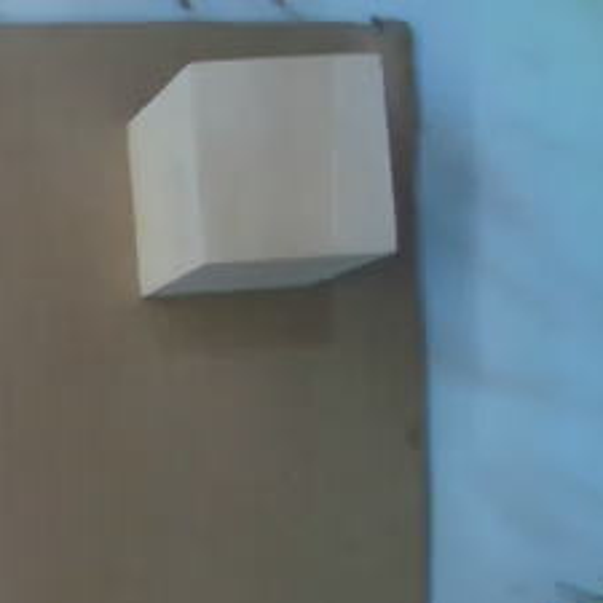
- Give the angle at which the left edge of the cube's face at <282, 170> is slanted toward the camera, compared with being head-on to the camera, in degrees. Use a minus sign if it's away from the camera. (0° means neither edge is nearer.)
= 24
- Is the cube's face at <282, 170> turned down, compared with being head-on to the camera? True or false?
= False.
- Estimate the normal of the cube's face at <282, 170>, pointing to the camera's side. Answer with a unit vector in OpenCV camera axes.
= (0.41, -0.14, -0.90)
